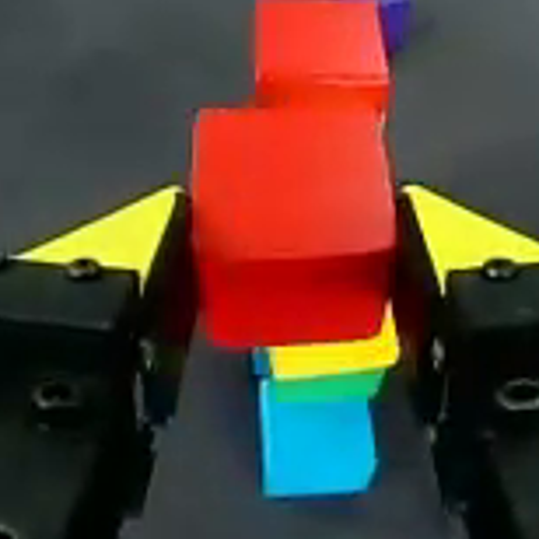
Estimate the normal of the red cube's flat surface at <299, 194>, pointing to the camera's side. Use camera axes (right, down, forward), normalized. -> (-0.03, -0.56, -0.83)
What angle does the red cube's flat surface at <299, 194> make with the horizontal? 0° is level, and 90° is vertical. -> 4°
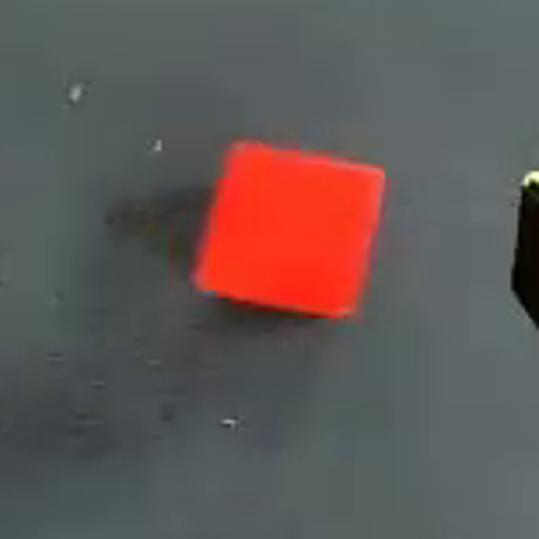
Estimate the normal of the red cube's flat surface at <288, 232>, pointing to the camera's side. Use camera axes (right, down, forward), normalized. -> (0.01, -0.05, -1.00)
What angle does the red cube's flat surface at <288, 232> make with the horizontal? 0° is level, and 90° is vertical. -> 2°
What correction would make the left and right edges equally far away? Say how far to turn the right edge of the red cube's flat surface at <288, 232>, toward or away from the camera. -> turn it toward the camera by 2°
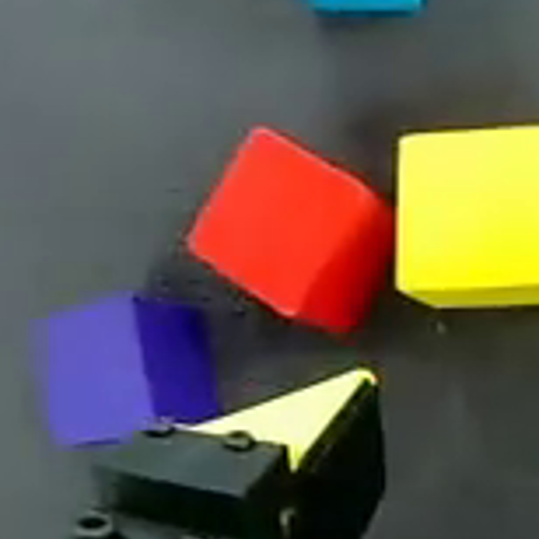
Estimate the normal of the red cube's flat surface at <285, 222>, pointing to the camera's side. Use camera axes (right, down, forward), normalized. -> (-0.42, -0.17, -0.89)
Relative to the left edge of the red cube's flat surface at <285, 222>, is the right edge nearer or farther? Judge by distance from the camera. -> nearer
